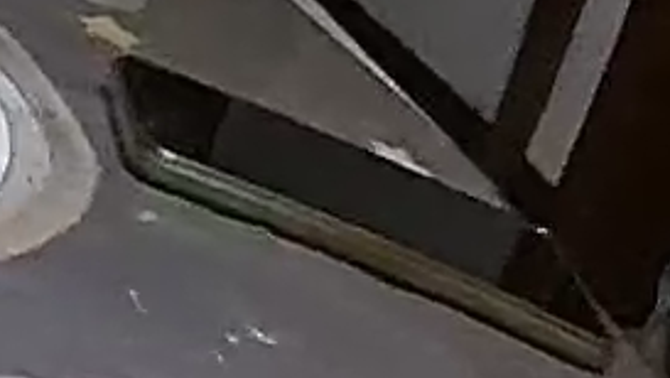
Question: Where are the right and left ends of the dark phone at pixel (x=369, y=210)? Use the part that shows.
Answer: (x=621, y=330) and (x=108, y=104)

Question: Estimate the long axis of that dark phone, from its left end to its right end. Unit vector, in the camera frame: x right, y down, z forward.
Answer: (0.89, 0.32, 0.32)

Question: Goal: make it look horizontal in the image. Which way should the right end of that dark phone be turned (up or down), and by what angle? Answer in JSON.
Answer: {"turn": "up", "degrees": 24}

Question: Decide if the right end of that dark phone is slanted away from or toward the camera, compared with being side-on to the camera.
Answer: away

